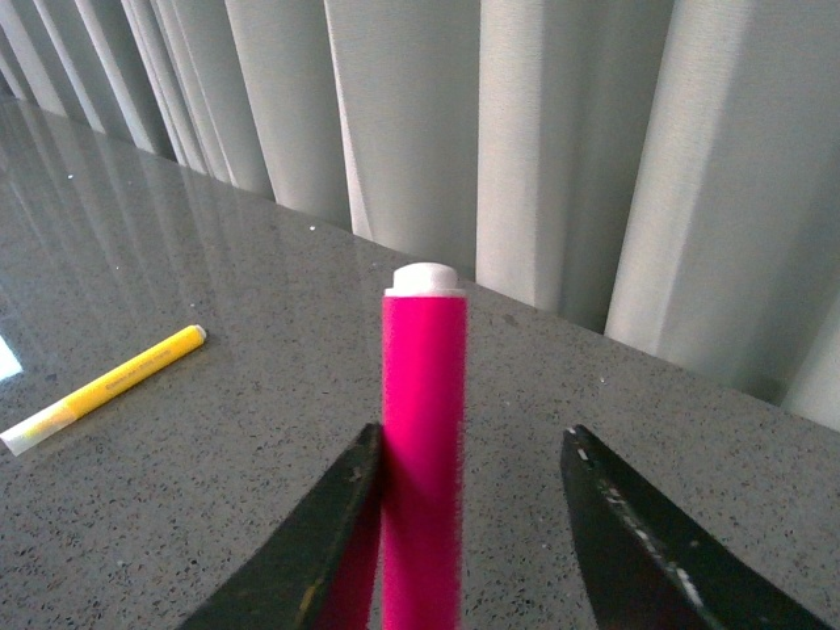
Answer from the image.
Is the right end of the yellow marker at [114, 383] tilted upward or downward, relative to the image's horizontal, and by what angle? upward by 31°
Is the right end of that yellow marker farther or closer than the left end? farther
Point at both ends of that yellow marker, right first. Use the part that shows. [203, 329] and [6, 446]
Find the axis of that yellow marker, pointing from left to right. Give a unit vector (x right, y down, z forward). (0.61, -0.49, 0.62)
